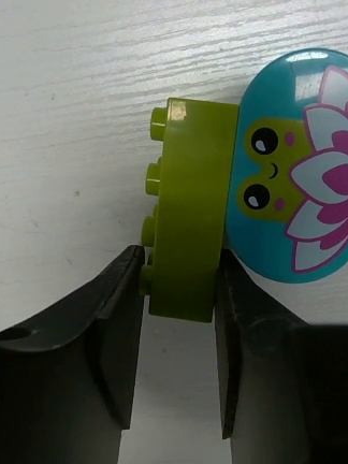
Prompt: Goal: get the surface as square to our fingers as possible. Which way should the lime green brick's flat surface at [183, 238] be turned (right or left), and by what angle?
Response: turn it 6° right

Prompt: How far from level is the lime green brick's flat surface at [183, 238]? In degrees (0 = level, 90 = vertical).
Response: 3°

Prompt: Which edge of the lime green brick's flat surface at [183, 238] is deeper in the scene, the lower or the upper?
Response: lower

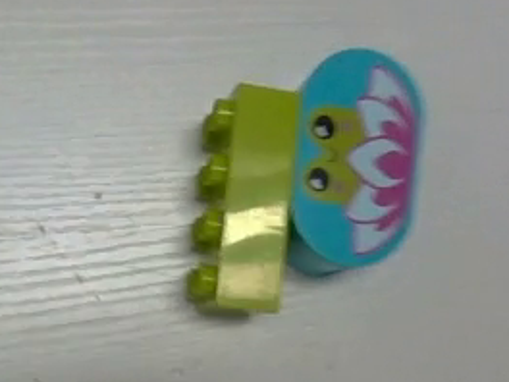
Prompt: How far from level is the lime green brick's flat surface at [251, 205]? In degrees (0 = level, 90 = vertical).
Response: 1°

